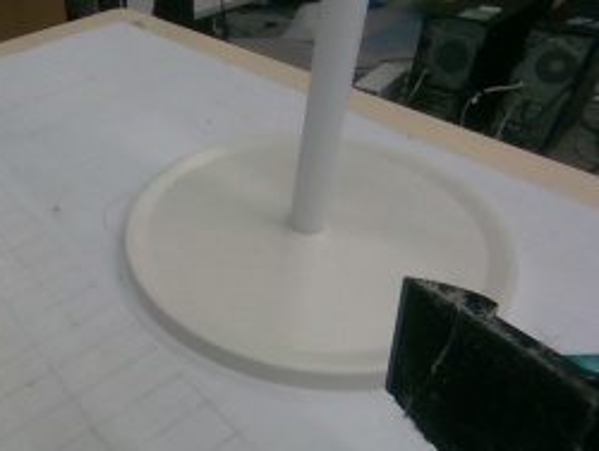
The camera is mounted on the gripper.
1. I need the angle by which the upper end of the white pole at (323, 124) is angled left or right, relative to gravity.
0 degrees.
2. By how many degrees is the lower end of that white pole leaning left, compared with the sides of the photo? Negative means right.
9
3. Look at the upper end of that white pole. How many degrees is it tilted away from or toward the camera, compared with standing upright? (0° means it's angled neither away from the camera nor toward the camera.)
Away by 1 degree.
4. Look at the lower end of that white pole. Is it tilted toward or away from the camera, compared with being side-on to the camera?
Away.
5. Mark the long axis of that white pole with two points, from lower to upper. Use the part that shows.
(306, 233) and (343, 1)
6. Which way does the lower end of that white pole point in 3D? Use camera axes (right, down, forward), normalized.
x=-0.10, y=0.80, z=0.59
